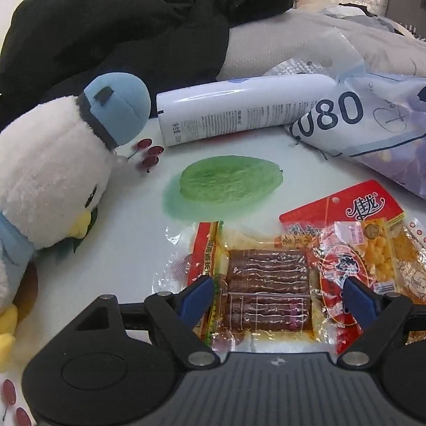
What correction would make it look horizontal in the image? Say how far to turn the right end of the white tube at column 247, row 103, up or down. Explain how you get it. Ends: right column 336, row 91; left column 159, row 125
Result: Turn it down by 11 degrees
